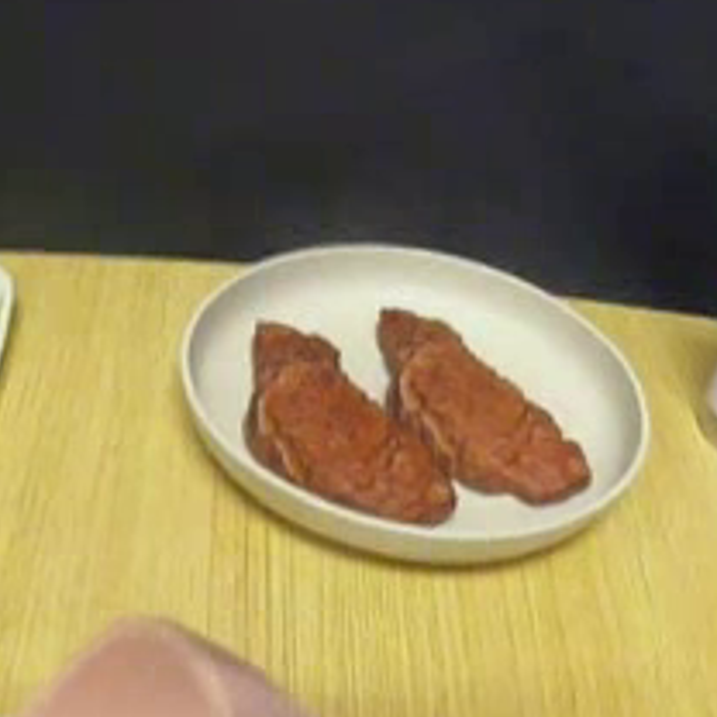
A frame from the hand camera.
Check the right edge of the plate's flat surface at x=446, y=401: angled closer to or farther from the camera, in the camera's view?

Farther from the camera.

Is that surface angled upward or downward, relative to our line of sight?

Upward.

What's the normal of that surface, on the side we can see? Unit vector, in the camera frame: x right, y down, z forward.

(0.14, -0.77, -0.62)

